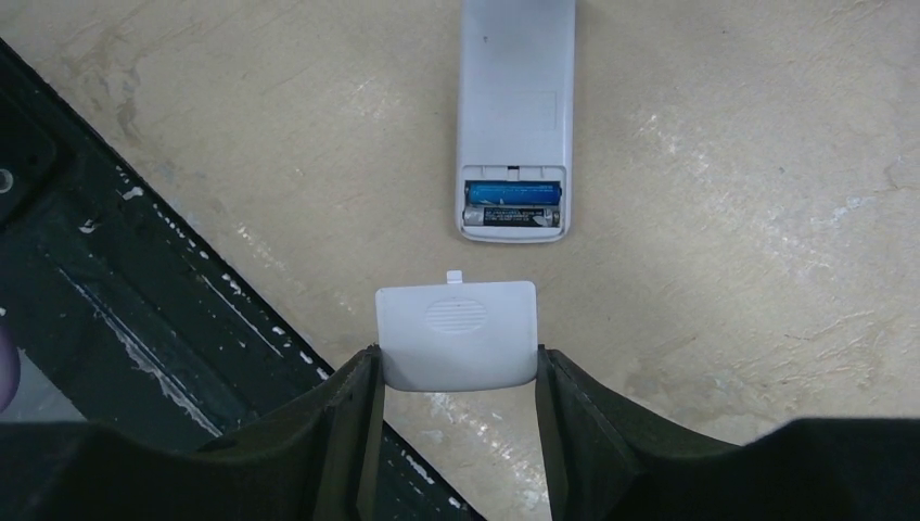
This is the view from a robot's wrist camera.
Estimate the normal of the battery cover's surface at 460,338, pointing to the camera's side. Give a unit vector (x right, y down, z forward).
(-0.03, 0.11, -0.99)
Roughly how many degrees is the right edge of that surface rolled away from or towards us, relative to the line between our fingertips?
1° towards us
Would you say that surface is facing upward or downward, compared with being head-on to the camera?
downward
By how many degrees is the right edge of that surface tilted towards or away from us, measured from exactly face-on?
2° towards us
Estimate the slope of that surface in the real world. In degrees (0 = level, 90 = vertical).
8°
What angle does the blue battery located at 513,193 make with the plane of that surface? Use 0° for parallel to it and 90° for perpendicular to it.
6°
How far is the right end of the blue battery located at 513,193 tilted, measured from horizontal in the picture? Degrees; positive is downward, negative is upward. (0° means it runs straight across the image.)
2
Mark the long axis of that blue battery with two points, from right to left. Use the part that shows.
561,195 and 466,192
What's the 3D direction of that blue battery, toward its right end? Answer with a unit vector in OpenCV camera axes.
(0.99, 0.05, -0.12)
